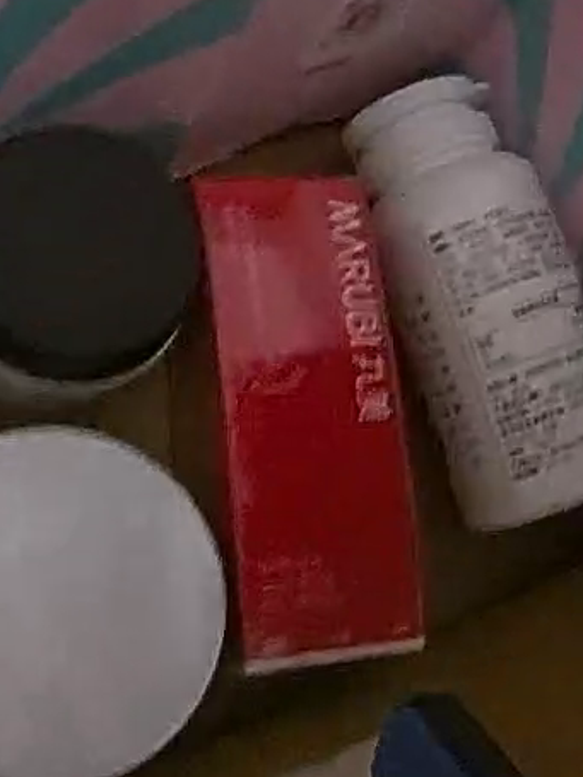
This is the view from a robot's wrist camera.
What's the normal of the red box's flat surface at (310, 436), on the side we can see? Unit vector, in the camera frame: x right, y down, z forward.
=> [0.39, -0.20, -0.90]
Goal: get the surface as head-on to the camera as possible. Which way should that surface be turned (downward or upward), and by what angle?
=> turn it 10 deg down
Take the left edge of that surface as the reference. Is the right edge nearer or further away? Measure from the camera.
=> further away
